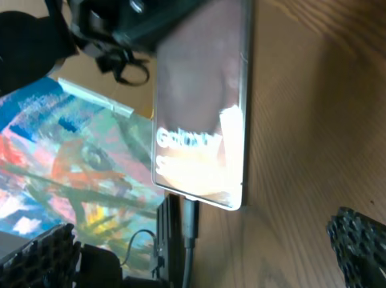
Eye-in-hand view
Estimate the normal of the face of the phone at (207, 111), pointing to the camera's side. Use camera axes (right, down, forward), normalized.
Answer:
[-0.72, 0.03, -0.70]
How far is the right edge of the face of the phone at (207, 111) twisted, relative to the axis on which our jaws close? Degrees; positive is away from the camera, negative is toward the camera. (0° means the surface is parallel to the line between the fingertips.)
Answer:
-45
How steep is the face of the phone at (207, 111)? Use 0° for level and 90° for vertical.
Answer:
30 deg
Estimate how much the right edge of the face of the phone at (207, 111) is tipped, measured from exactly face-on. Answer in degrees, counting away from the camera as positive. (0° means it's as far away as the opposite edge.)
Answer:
-43
